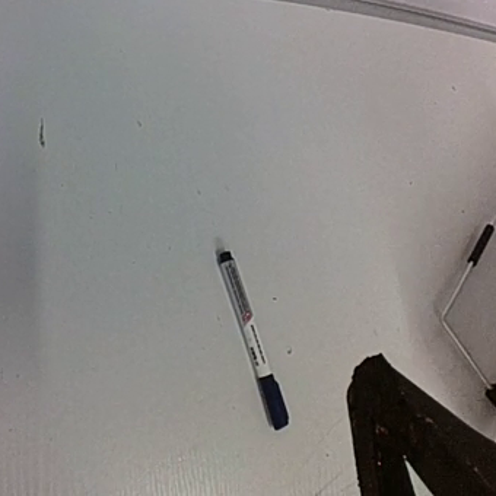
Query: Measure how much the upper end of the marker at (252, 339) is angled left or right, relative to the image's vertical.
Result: 19° left.
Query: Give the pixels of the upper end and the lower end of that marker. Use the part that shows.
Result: (221, 249) and (282, 428)
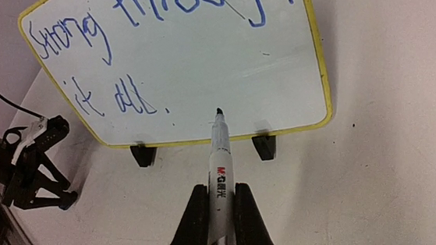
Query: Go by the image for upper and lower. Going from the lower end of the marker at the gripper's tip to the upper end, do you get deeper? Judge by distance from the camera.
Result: Yes.
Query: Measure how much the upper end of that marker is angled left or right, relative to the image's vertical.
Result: 1° left.
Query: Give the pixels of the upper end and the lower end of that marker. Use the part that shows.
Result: (219, 108) and (222, 244)
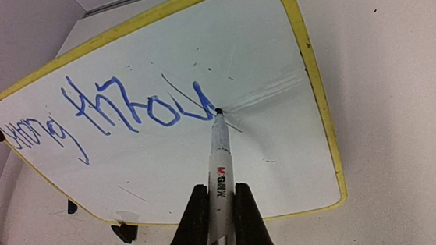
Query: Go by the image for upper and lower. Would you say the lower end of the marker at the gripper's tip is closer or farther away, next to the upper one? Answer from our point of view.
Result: Closer.
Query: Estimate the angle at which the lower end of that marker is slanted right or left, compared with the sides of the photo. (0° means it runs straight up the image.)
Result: 1° right.
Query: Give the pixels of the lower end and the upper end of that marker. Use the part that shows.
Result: (222, 244) and (220, 108)
